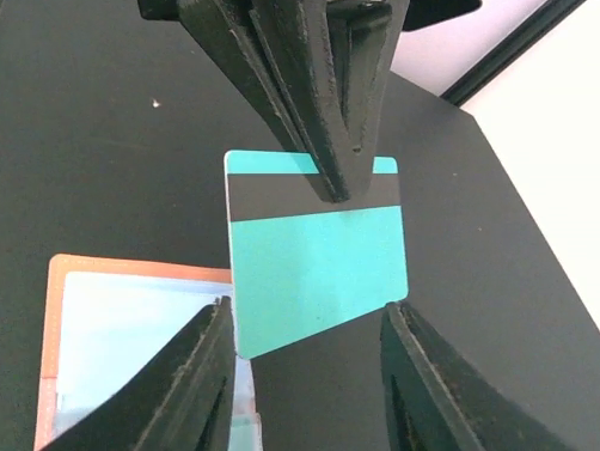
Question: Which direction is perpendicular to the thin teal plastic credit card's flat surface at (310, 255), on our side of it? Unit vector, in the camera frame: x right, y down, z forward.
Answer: x=0.71, y=-0.06, z=-0.70

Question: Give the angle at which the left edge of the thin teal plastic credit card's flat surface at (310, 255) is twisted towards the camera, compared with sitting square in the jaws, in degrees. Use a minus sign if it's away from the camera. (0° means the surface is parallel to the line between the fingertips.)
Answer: 46

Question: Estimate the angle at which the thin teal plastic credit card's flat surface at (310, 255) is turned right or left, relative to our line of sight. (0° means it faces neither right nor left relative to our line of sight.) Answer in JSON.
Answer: {"direction": "right", "degrees": 46}

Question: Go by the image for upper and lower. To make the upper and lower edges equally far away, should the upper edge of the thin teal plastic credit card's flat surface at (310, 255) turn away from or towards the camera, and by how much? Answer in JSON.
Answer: {"turn": "towards", "degrees": 1}

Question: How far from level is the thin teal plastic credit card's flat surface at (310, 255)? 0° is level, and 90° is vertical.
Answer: 28°

